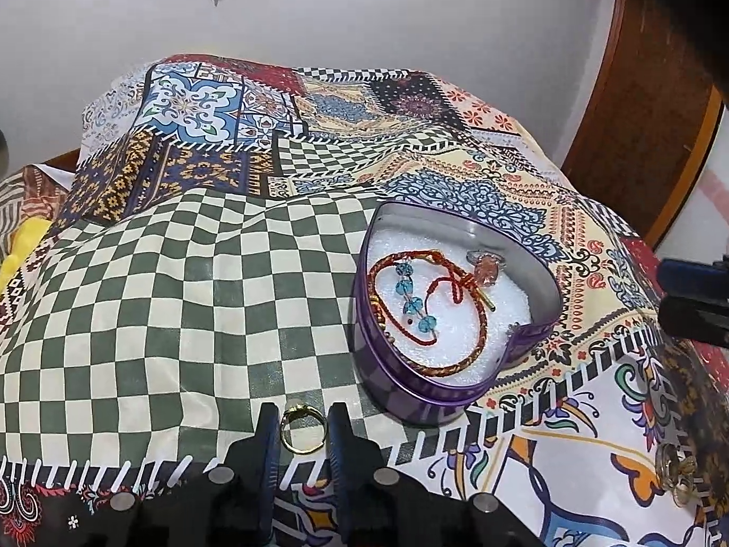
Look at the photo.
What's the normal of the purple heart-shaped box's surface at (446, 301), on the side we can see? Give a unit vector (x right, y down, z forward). x=0.14, y=-0.65, z=-0.75
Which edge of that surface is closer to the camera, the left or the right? The left edge.
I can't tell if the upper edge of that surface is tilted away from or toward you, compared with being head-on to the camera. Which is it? Away from me.
